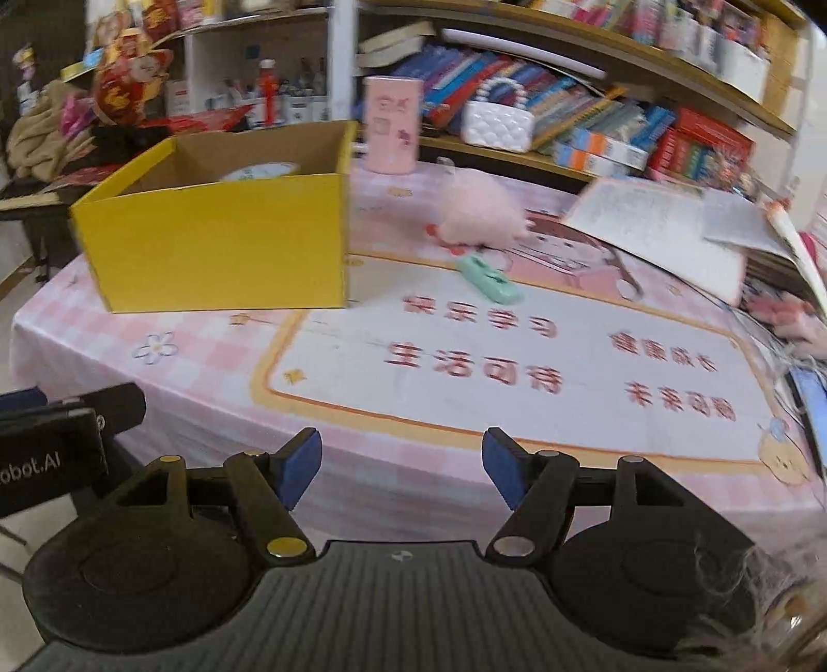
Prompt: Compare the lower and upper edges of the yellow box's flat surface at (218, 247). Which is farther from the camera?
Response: Lower.

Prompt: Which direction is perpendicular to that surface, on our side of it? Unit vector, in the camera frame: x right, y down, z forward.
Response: x=0.10, y=0.69, z=-0.72

